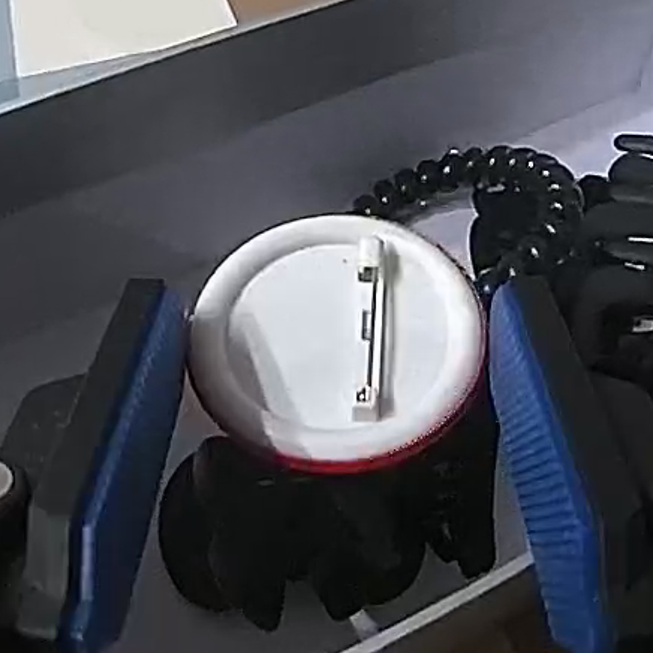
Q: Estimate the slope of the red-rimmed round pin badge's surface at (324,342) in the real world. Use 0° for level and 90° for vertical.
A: 7 degrees
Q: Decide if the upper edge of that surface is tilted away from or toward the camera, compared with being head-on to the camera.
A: away from the camera
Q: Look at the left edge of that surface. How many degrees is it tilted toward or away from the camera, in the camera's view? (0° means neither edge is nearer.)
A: 1 degree away from the camera
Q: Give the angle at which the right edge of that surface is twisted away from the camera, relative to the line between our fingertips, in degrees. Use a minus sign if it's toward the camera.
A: -2
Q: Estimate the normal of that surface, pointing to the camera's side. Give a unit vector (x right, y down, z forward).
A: [-0.02, -0.44, -0.90]
